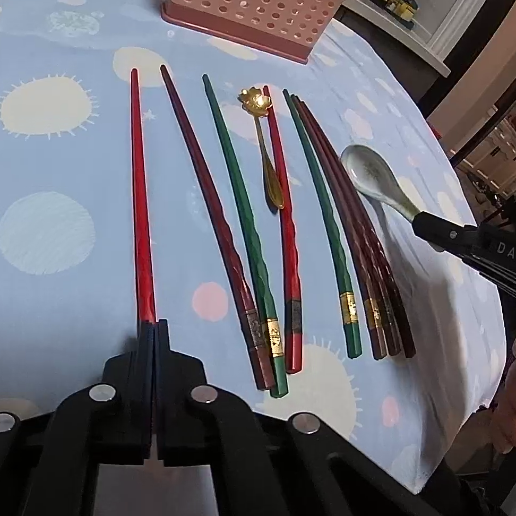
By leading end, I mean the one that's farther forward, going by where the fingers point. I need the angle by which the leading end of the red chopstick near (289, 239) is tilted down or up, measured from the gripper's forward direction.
46° up
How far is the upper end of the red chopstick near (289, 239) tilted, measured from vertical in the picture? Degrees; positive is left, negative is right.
5
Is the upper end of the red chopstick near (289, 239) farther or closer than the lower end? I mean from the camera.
farther
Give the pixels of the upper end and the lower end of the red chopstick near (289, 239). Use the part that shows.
(270, 107) and (292, 373)
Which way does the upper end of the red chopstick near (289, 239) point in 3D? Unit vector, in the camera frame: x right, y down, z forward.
(-0.02, -0.89, 0.46)
